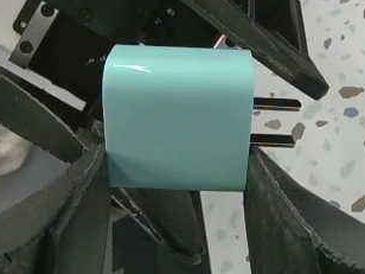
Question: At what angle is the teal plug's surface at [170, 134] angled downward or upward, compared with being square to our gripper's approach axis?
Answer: Up by 26 degrees.

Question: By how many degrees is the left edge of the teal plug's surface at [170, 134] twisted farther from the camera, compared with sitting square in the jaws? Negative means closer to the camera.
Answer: 4

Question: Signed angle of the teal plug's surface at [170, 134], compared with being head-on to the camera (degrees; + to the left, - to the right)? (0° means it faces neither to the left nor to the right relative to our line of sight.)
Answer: 7

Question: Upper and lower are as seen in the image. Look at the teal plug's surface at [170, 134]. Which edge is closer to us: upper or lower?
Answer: Upper.

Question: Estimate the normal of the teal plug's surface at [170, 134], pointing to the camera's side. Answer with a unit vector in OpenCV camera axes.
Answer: [-0.08, 0.47, -0.88]

